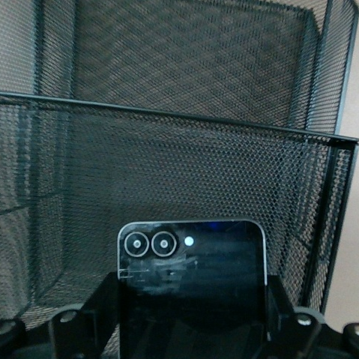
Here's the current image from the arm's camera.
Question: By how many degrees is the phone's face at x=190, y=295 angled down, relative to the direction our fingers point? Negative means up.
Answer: -8

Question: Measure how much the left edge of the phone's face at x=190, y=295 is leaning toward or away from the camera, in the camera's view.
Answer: 3° away from the camera.

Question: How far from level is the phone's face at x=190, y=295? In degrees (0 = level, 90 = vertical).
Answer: 11°.

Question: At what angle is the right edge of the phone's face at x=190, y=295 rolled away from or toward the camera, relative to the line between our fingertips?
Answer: 1° away from the camera.

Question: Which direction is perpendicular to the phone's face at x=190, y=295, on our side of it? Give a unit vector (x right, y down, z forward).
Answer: (-0.10, -0.03, -0.99)

